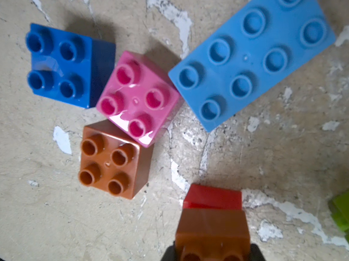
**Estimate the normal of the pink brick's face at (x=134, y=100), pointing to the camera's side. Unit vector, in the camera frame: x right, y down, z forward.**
[-0.28, 0.22, -0.93]

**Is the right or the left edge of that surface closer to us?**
the right edge

